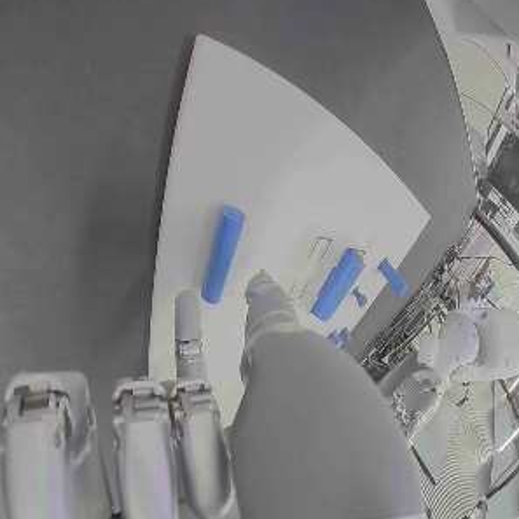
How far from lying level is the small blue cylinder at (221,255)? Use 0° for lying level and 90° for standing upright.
0 degrees

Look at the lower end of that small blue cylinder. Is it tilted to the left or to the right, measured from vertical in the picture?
to the left

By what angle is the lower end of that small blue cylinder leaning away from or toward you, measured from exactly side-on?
away from me by 31 degrees

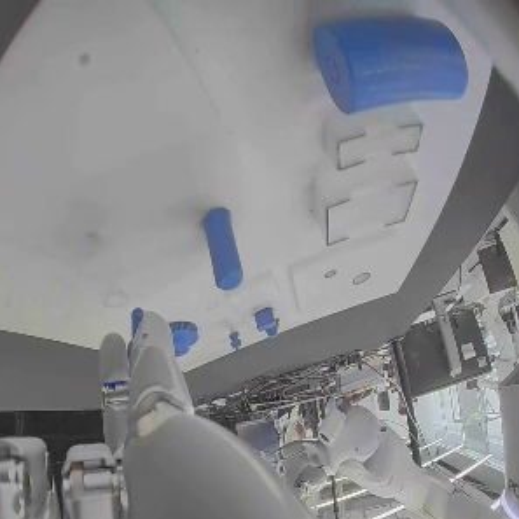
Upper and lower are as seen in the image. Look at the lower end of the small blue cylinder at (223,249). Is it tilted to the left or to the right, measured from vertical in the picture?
to the right

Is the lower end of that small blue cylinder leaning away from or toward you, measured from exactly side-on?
toward me

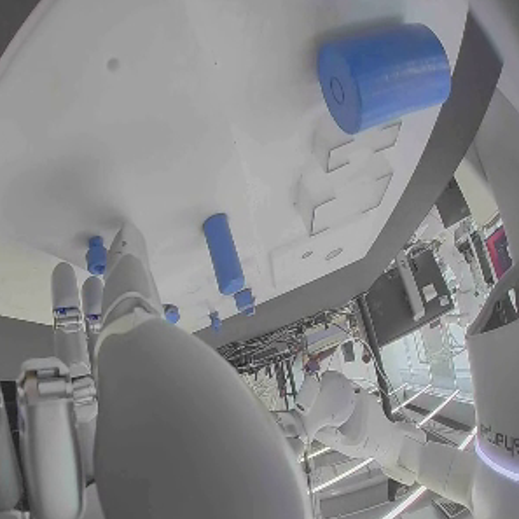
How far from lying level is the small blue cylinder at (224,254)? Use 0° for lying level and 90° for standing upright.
85 degrees

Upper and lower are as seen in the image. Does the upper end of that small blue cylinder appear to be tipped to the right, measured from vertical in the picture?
no

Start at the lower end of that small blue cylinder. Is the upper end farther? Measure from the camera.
yes

